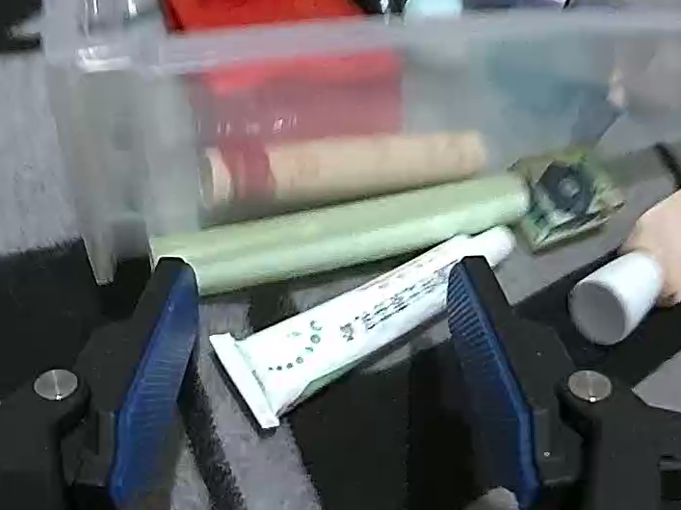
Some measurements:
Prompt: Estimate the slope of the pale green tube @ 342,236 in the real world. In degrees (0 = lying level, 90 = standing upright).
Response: 2 deg.

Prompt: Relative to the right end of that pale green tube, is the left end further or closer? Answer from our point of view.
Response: Closer.

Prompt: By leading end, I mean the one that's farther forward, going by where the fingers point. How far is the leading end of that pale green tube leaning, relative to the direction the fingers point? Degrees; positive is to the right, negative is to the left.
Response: 66

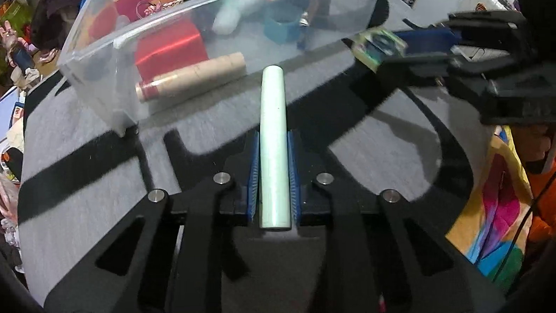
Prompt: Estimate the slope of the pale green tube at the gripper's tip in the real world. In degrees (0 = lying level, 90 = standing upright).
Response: 6 deg.

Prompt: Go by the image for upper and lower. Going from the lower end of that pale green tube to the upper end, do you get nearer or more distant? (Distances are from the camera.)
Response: More distant.

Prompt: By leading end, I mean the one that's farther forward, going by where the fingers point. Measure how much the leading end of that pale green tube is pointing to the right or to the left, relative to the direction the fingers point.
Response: 1 deg left.

